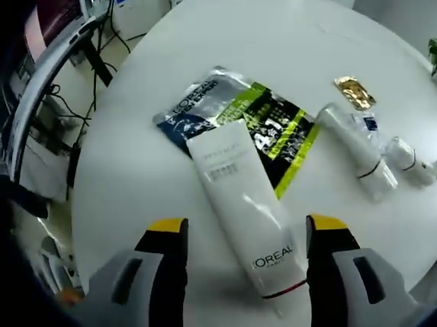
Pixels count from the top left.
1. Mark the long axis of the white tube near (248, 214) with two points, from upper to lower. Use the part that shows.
(211, 130) and (290, 294)
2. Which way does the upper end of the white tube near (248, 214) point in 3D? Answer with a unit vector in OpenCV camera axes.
(-0.34, -0.85, 0.40)
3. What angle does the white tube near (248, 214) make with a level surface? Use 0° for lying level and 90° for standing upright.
3 degrees
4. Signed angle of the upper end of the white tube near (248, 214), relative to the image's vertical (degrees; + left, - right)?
26
